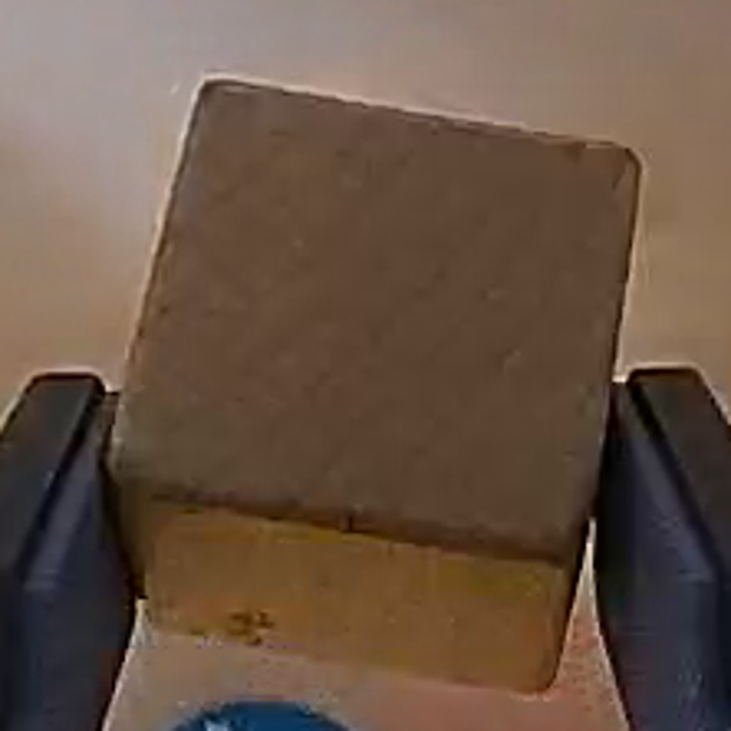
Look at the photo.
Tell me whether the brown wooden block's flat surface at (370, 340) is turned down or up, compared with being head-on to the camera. Up
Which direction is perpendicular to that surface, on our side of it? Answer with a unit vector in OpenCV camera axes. x=0.04, y=-0.46, z=-0.89
